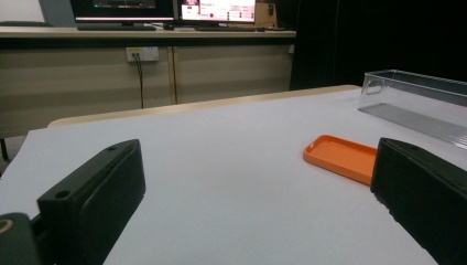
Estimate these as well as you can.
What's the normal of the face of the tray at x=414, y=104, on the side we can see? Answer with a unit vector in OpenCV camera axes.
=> (-0.86, 0.22, -0.46)
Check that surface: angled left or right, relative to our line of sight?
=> left
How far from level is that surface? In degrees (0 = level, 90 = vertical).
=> 88 deg
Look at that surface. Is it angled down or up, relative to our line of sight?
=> down
